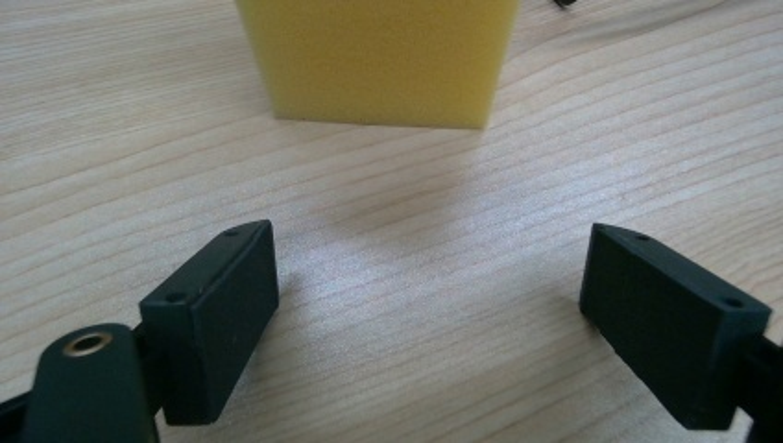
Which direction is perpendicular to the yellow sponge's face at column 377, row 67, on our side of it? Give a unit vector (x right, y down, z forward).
x=-0.07, y=0.87, z=-0.49
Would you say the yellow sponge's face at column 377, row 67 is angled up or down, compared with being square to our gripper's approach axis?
Down
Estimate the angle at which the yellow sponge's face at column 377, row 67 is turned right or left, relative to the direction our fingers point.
Left by 5 degrees
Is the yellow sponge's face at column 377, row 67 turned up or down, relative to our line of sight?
Down
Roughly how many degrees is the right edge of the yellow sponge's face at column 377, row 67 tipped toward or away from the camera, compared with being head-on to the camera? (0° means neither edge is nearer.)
Toward the camera by 7 degrees
